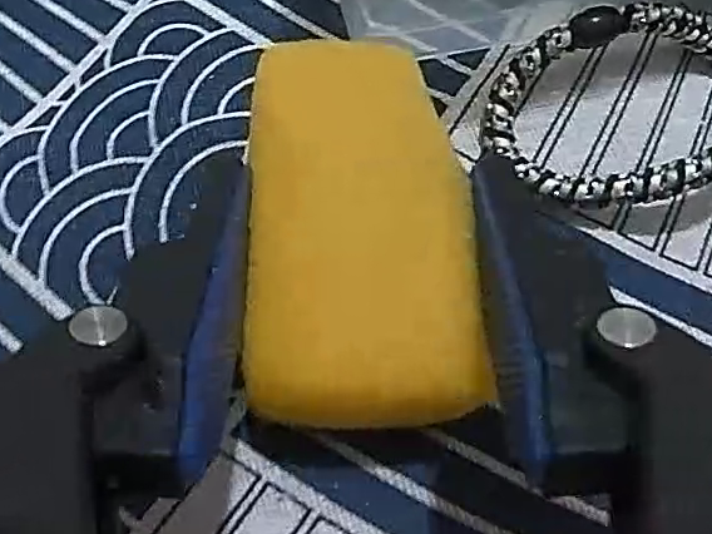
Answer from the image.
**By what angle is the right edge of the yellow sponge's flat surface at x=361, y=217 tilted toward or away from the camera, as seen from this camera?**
1° away from the camera

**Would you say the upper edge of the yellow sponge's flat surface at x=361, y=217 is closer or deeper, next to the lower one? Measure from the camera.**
Deeper

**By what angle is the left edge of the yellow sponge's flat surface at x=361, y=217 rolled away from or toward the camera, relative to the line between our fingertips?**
1° toward the camera

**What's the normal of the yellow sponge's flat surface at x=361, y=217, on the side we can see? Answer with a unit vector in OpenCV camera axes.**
(0.02, -0.43, -0.90)

